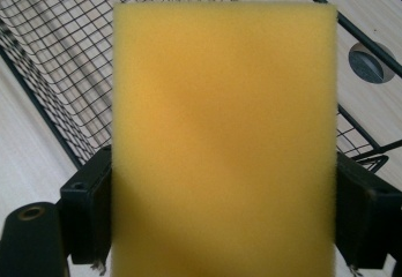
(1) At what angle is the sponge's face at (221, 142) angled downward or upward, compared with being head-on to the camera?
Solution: Down by 5 degrees
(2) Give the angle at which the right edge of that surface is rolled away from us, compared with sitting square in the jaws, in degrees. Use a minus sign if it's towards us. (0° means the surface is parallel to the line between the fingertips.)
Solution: -1
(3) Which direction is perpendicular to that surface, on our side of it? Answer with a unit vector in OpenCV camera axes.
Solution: [0.04, 0.07, -1.00]
